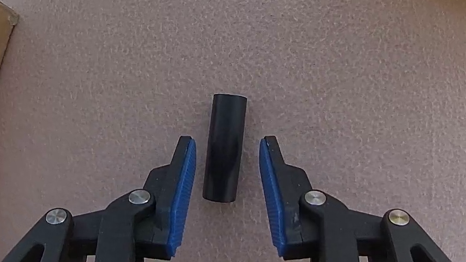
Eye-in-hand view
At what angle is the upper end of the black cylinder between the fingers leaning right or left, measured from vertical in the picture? Right by 4°.
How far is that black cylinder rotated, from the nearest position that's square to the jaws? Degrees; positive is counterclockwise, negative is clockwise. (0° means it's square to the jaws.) -4
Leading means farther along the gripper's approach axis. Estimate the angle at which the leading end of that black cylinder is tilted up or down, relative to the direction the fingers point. Up by 64°.
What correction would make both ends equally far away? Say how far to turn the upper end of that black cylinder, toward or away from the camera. Turn it away from the camera by 5°.
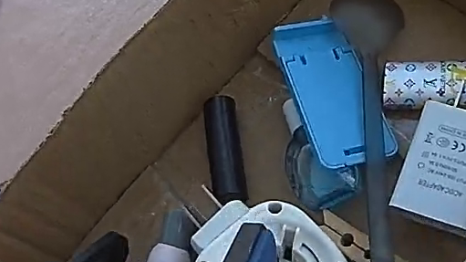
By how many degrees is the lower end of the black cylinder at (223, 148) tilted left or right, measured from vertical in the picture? Right by 6°.
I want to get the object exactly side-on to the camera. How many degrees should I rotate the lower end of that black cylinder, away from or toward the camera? Turn it away from the camera by 24°.
